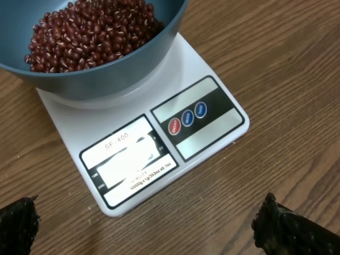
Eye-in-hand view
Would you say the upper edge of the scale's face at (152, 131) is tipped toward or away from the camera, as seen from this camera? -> Away from the camera.
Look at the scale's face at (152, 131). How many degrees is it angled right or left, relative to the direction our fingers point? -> 1 degree left.
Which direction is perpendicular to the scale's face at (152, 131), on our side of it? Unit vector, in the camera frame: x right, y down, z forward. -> [0.07, -0.30, -0.95]
